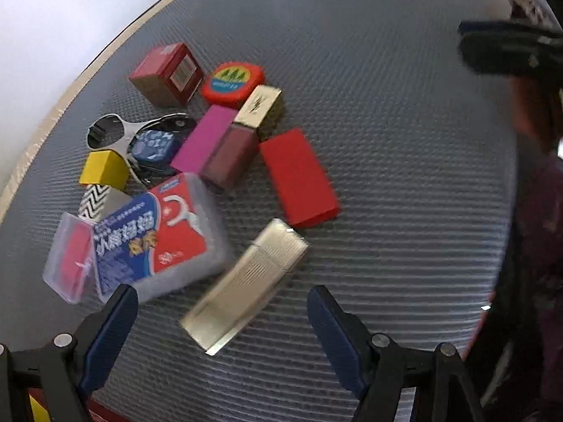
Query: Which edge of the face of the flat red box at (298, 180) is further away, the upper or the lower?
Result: upper
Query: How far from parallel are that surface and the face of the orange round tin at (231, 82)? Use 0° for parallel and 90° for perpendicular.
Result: 2 degrees
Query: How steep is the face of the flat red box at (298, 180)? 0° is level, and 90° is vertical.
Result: 1 degree
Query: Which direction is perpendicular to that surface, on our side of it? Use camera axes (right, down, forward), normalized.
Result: [-0.14, -0.30, -0.94]
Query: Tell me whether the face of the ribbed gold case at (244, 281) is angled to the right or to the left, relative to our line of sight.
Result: left
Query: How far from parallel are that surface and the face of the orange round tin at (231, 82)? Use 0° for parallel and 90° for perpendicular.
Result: 2 degrees
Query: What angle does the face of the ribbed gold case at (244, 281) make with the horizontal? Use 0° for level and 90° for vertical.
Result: 3 degrees
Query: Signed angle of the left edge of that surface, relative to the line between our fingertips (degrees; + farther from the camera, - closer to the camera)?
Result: 18
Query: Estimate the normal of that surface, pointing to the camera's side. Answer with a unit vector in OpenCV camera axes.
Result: [-0.09, -0.28, -0.96]
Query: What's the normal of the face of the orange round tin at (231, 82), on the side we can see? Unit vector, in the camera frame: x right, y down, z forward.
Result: [-0.11, -0.31, -0.94]
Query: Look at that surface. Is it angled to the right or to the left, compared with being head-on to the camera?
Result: left
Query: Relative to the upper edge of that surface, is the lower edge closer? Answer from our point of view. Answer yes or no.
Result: yes
